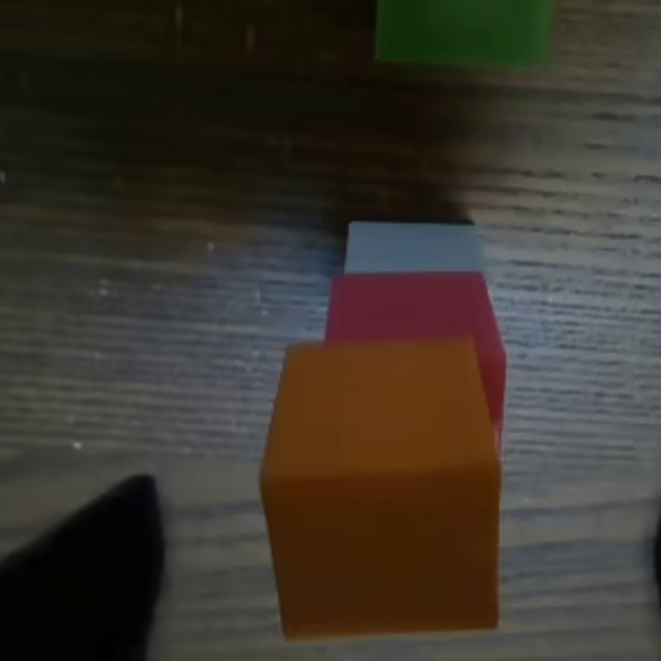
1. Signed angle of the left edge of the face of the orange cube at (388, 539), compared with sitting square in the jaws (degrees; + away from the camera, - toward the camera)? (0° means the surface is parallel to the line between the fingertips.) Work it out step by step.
Normal (right, down, forward): x=-0.04, y=0.43, z=-0.90
Line between the fingertips: x=0.99, y=0.02, z=-0.15
Result: -6
